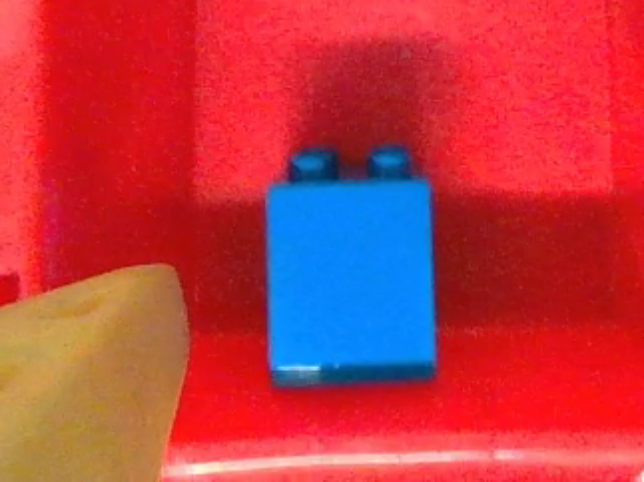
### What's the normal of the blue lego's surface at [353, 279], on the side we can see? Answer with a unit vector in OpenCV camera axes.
(-0.09, 0.19, -0.98)

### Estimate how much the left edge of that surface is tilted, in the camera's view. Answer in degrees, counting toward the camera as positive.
-3

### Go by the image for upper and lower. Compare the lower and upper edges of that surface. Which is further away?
Lower.

